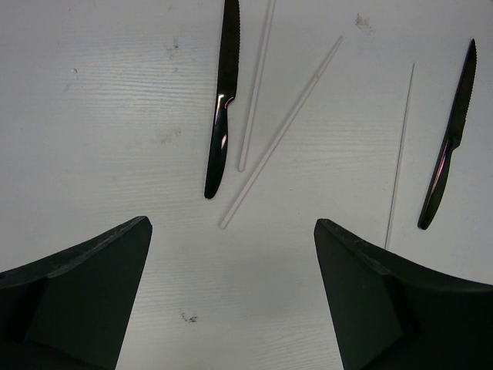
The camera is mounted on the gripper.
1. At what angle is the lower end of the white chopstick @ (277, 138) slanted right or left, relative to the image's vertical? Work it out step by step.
Ends: lower (221, 228); upper (341, 36)
Result: left by 32°
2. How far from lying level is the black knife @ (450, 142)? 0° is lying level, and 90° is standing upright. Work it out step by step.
Ends: upper (480, 39); lower (424, 229)
Axis, lower to upper (right, down, forward): [0.25, -0.97, -0.02]
Up: [0.15, 0.07, -0.99]
Result: 0°
